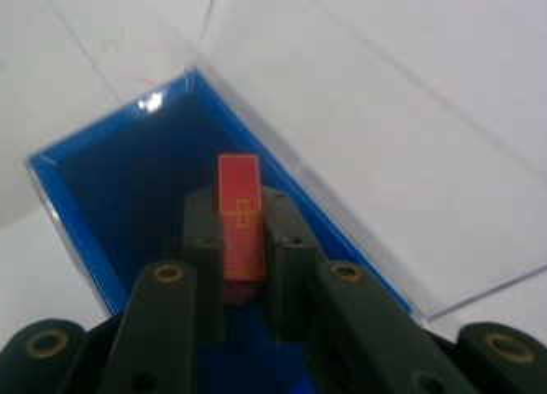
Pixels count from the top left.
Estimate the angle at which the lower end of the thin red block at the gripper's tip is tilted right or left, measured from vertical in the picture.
4° right.

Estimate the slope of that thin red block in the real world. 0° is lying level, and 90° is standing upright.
1°.

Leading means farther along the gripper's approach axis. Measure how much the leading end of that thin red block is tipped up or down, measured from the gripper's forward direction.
48° up.

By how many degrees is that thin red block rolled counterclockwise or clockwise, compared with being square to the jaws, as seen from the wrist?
2° counterclockwise.

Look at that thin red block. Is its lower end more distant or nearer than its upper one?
Nearer.

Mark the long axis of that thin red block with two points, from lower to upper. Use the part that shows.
247,302 and 236,154

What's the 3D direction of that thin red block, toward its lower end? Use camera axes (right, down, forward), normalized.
(0.10, 0.91, -0.40)

